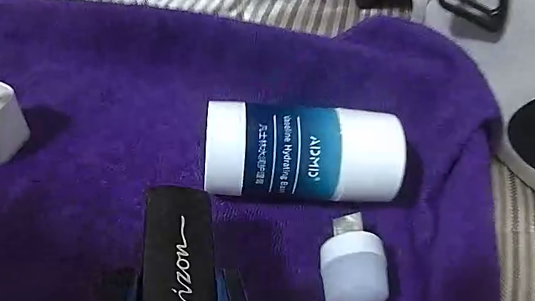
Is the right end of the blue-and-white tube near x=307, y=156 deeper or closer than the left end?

Deeper

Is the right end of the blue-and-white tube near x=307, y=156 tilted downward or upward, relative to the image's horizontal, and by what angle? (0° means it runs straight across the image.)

Downward by 2 degrees

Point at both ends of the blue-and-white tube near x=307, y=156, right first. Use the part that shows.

x=408, y=160 and x=204, y=153

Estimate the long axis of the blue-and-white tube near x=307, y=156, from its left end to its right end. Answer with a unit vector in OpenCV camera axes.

[0.99, 0.03, 0.12]

